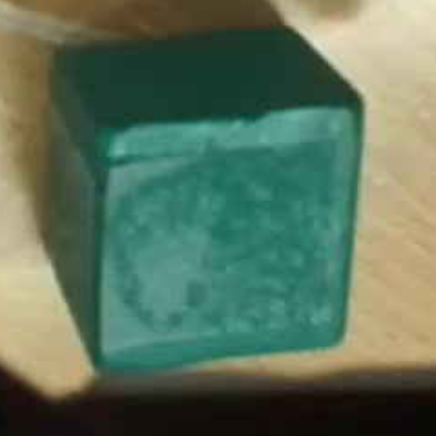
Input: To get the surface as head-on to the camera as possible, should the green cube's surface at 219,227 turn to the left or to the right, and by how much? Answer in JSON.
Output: {"turn": "left", "degrees": 19}
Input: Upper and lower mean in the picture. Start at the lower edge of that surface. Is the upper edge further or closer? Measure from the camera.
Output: Closer.
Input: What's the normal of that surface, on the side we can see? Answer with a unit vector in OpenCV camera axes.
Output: x=0.29, y=0.45, z=-0.85
